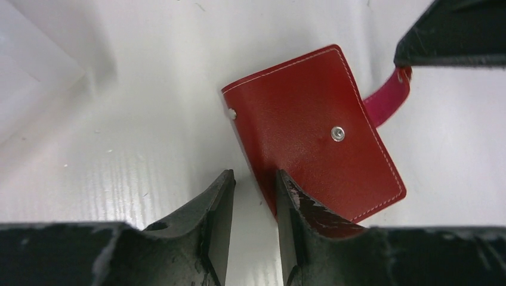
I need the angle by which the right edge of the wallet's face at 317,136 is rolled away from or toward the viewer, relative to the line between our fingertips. away from the viewer by 7 deg
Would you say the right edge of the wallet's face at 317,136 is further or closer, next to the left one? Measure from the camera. further
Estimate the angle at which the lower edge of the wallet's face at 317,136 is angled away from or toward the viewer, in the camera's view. toward the viewer by 5 deg
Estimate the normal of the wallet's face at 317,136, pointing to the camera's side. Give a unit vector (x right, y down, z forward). [0.12, -0.06, -0.99]
